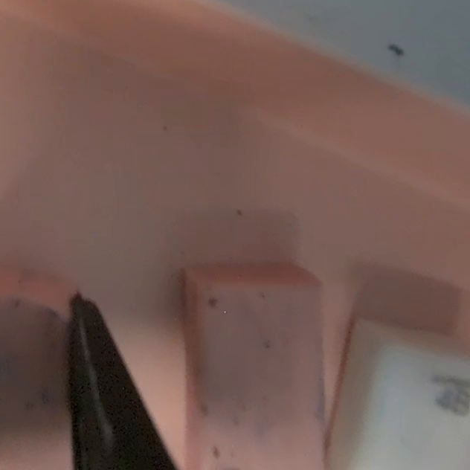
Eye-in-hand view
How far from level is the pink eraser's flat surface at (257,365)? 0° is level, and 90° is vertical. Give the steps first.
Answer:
Normal (right, down, forward): [0.40, 0.31, -0.86]
Up: [0.42, 0.31, -0.86]
Result: 1 deg
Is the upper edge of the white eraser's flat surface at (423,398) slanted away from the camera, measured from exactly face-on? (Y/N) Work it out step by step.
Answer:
Normal (right, down, forward): [0.31, 0.27, -0.91]
Result: N
